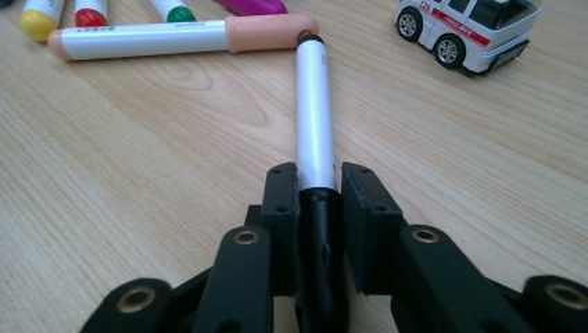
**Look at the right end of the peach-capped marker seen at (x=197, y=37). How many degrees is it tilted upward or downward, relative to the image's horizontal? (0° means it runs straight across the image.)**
Up by 4 deg.

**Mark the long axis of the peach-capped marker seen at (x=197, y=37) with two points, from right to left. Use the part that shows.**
(x=318, y=29) and (x=49, y=47)

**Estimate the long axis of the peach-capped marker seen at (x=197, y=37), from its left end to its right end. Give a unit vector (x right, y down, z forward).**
[1.00, -0.08, 0.04]

